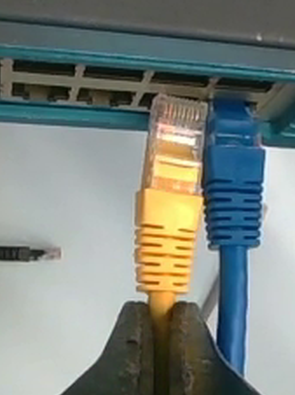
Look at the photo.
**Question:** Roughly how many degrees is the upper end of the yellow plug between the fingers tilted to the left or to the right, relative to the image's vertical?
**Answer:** to the right by 5°

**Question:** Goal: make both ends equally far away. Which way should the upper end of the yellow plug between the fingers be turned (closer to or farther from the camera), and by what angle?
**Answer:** turn it closer to the camera by 16°

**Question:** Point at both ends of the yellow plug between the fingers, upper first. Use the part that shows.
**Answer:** x=180, y=97 and x=163, y=295

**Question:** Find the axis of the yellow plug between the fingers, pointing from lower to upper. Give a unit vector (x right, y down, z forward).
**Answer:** x=0.09, y=-0.96, z=0.27

